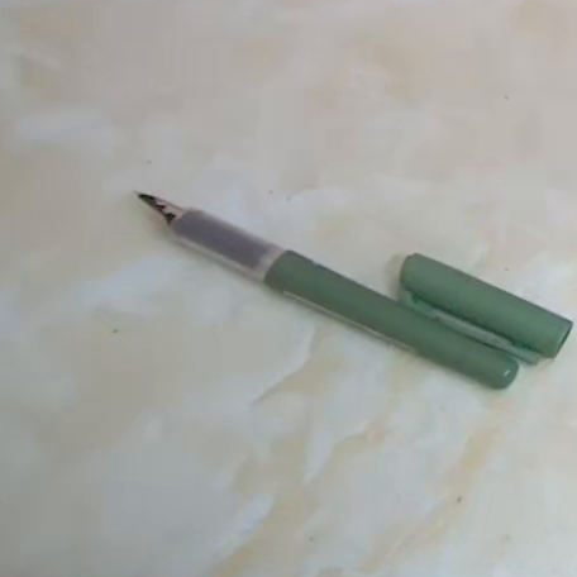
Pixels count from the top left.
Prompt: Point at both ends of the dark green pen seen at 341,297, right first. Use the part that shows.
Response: 513,379 and 135,199

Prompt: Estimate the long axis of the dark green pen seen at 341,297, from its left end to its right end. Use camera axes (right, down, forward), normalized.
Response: [0.80, 0.50, -0.33]

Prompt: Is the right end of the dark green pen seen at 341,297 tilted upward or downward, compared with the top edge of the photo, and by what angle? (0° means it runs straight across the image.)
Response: 25° down

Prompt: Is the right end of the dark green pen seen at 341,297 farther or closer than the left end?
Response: closer

